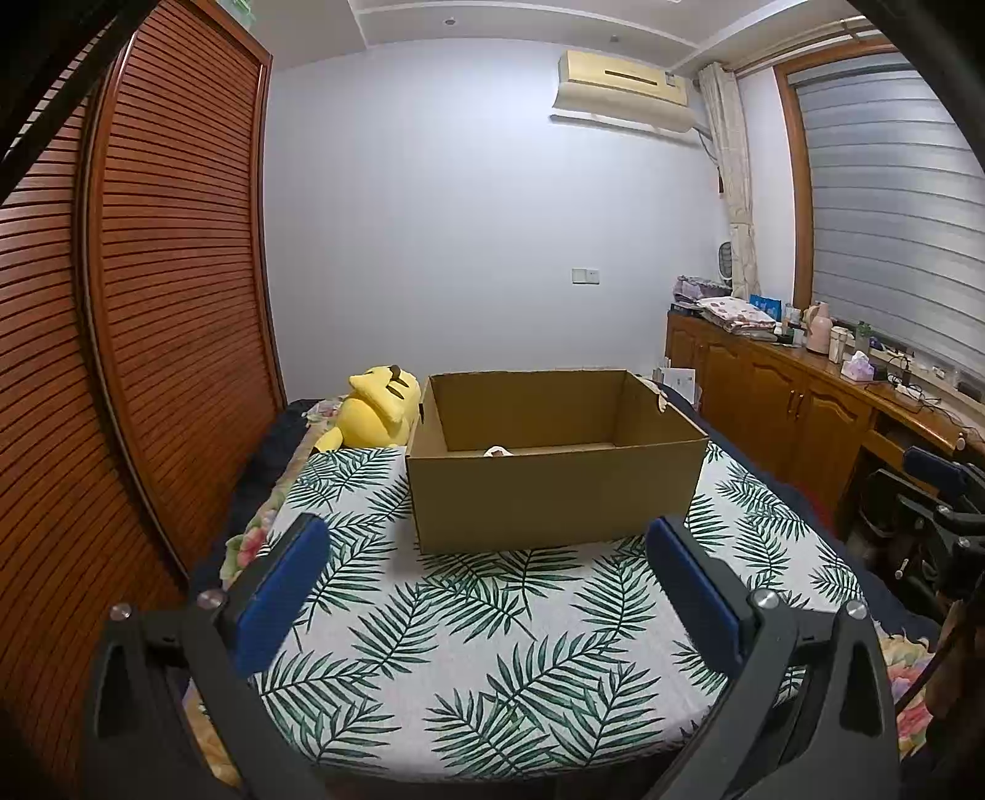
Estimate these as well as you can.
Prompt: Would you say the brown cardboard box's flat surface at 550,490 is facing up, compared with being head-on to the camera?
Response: No

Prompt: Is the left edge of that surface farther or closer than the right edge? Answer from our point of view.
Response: Closer

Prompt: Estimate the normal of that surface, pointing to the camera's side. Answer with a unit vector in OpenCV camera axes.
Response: x=0.08, y=0.41, z=-0.91

